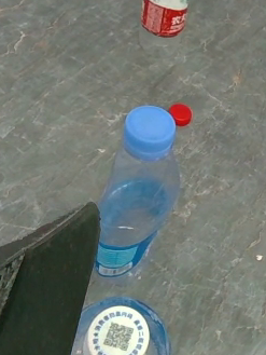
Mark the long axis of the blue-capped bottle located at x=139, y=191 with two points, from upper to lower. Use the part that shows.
x=160, y=107 and x=116, y=278

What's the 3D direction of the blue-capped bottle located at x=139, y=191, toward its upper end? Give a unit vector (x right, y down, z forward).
[0.16, -0.68, -0.71]

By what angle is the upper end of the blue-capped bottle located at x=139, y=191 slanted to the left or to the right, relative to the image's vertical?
To the right by 14°.

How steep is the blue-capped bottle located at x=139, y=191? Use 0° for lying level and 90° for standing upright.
79°.

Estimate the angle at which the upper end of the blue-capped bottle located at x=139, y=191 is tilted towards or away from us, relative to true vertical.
Away from us by 11°.

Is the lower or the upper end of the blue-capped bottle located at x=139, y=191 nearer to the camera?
The upper end.

